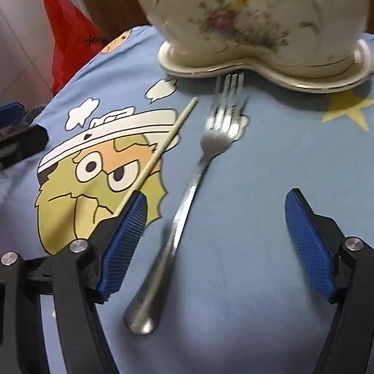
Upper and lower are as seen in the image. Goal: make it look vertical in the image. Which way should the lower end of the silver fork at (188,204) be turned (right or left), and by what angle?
turn it 23° right

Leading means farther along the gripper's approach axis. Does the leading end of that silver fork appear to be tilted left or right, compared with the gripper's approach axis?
right

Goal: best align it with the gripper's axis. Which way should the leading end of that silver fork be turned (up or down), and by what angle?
turn it 39° down

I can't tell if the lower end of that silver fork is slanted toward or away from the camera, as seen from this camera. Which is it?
toward the camera

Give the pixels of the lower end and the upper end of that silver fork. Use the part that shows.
(133,332) and (242,73)

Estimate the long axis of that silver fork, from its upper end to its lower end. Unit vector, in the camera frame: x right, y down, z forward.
(-0.37, 0.86, -0.35)

